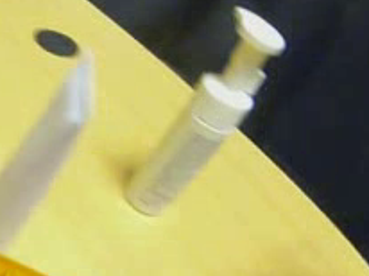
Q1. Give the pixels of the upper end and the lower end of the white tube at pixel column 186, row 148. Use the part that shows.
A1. column 232, row 85 and column 134, row 208

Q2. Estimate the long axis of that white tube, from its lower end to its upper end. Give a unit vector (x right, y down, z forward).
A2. [0.51, -0.70, -0.49]

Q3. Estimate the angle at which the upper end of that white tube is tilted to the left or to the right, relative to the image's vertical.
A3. 38° to the right

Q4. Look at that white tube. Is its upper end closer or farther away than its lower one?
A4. Closer

